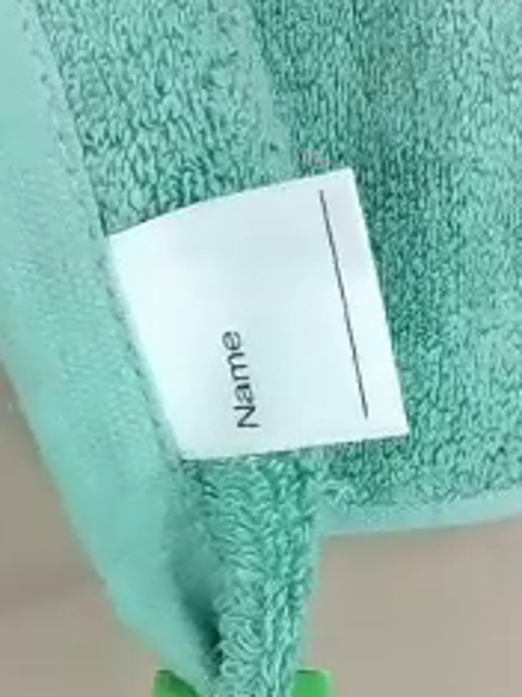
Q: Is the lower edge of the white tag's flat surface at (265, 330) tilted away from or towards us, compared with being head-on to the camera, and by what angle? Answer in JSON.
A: {"direction": "away", "degrees": 5}
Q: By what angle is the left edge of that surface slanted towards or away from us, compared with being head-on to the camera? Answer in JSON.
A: {"direction": "away", "degrees": 6}
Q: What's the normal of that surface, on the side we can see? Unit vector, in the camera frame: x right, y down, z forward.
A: x=-0.10, y=0.10, z=-0.99
